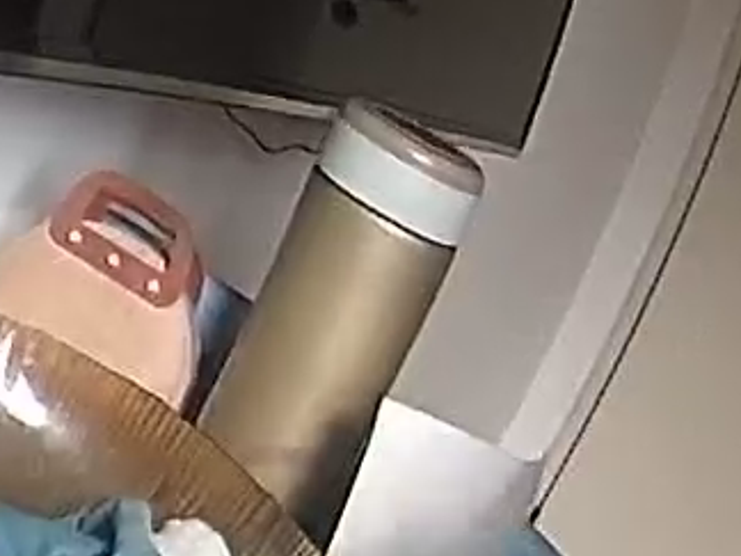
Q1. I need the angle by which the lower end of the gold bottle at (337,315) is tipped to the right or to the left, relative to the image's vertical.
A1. to the left by 24 deg

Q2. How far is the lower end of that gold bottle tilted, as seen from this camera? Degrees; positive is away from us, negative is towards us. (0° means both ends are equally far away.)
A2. 14

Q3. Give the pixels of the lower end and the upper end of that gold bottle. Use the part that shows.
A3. (248,501) and (414,123)

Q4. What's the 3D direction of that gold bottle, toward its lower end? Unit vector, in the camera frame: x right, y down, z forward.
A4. [-0.44, 0.88, 0.20]

